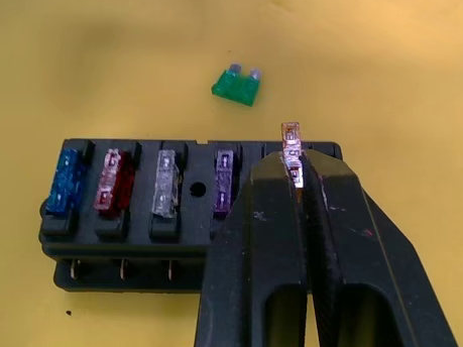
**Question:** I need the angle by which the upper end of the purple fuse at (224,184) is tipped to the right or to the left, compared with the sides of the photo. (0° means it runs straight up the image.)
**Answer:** to the right by 2°

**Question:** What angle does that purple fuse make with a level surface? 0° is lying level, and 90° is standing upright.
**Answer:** 3°

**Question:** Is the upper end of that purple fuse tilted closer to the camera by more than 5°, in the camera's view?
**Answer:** no

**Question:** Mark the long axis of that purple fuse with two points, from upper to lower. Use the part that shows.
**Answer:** (225,150) and (223,218)

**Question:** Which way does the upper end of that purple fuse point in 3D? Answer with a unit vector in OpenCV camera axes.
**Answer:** x=0.01, y=-0.91, z=0.42

